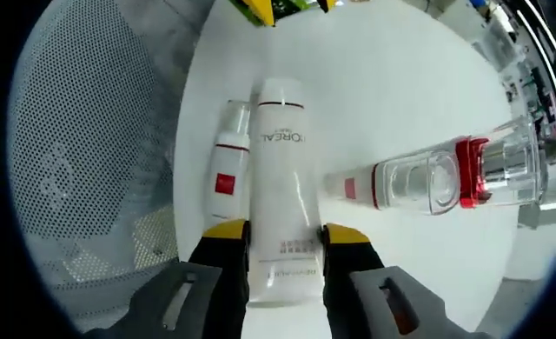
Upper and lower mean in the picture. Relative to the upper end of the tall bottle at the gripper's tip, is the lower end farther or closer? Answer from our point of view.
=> closer
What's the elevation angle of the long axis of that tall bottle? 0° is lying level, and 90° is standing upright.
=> 16°
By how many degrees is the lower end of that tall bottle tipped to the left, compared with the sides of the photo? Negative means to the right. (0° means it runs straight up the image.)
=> -1
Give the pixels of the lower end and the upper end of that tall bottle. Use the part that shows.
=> (287,305) and (283,78)
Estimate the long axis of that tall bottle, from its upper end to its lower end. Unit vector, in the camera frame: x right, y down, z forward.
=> x=0.00, y=0.94, z=-0.34
